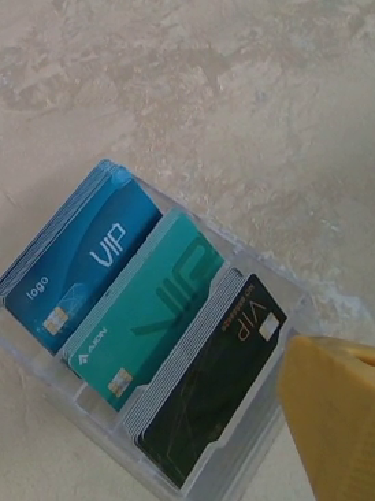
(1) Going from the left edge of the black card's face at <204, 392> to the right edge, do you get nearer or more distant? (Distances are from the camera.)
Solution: More distant
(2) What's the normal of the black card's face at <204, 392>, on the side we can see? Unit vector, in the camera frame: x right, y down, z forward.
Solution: [0.53, -0.07, -0.84]
